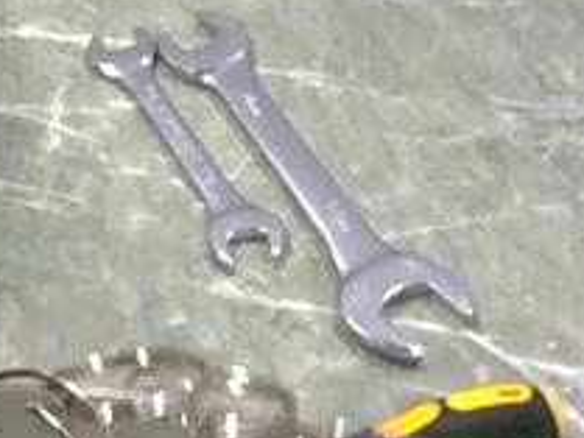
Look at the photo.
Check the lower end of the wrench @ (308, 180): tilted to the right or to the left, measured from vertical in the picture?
Right
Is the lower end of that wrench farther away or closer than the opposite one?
Closer
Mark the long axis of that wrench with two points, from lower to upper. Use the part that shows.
(432, 352) and (189, 16)
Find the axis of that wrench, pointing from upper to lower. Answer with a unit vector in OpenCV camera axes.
x=0.44, y=0.68, z=-0.59
